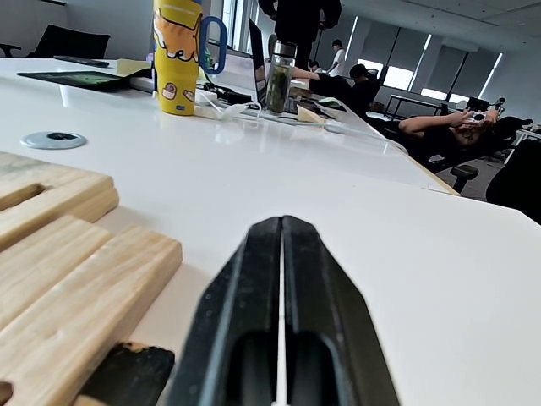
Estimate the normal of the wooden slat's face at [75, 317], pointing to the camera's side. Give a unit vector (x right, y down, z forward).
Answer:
[0.20, -0.86, -0.46]
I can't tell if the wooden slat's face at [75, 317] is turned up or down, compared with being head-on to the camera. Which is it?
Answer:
up
